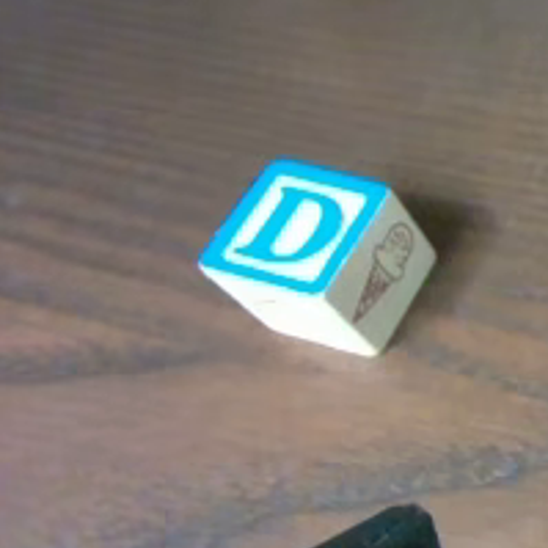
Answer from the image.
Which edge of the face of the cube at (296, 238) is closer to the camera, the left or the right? right
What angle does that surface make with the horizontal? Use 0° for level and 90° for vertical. 2°
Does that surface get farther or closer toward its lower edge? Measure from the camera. closer
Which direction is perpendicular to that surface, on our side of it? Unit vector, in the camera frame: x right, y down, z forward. (-0.45, -0.46, -0.76)
